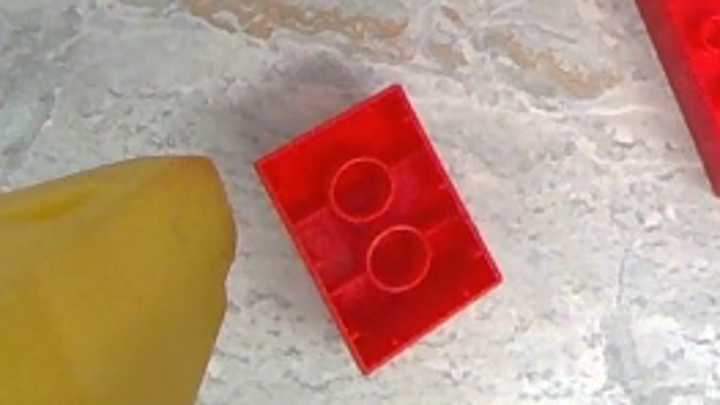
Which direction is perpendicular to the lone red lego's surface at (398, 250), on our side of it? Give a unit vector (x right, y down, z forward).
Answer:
(-0.05, 0.02, -1.00)
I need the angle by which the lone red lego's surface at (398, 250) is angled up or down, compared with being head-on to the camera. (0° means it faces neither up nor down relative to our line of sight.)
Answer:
Down by 3 degrees.
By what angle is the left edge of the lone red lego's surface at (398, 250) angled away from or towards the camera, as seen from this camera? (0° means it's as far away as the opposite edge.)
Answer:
Away by 1 degree.
